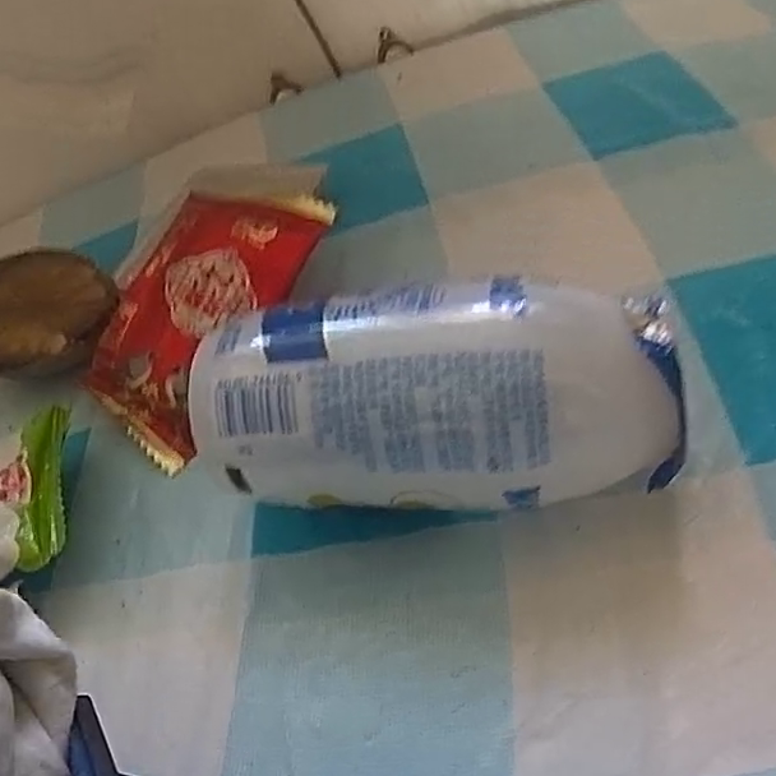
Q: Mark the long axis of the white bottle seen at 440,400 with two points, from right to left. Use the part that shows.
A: 682,385 and 190,422
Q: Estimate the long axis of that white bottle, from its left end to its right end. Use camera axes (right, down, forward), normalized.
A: (0.96, -0.10, -0.25)
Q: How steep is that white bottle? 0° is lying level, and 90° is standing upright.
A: 1°
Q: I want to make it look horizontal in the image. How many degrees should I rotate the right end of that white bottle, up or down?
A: Turn it down by 4°
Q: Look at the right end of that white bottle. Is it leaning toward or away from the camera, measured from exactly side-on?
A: Toward the camera
